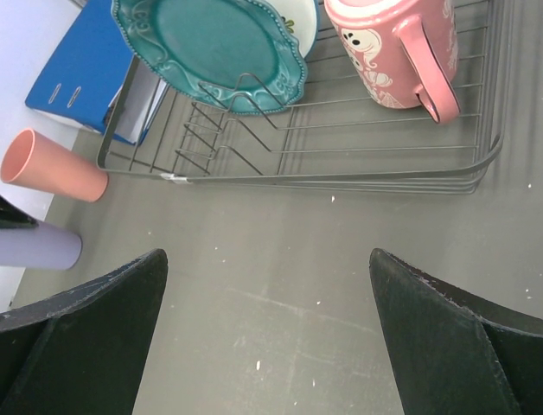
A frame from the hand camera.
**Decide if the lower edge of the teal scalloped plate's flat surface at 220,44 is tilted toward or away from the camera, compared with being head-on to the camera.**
away

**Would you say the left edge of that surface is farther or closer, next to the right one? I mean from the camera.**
farther

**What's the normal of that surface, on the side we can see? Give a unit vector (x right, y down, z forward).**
(-0.28, 0.92, -0.28)

